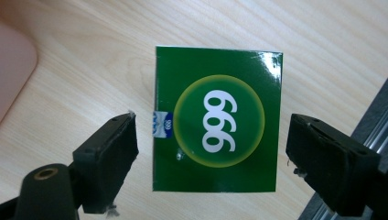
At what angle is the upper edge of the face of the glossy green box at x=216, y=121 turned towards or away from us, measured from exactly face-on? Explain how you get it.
Normal (right, down, forward): x=0.04, y=0.04, z=-1.00
Result: 6 degrees towards us
